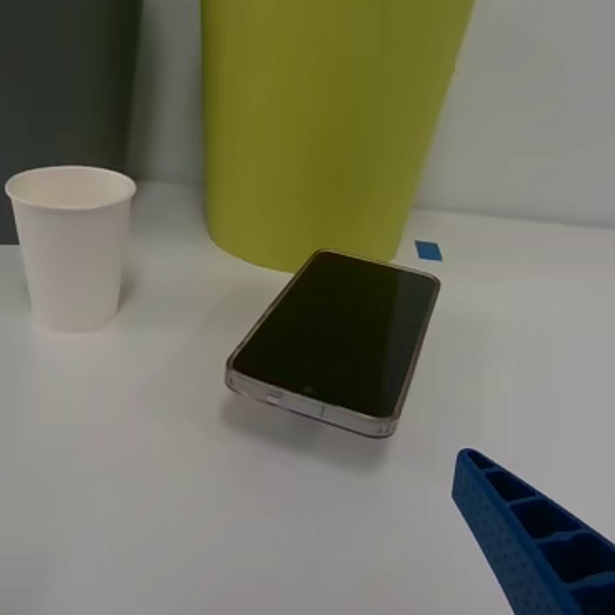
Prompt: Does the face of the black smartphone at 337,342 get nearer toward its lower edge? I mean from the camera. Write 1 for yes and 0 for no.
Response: 1

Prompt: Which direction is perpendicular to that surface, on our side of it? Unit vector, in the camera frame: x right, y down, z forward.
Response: (0.15, -0.86, -0.48)

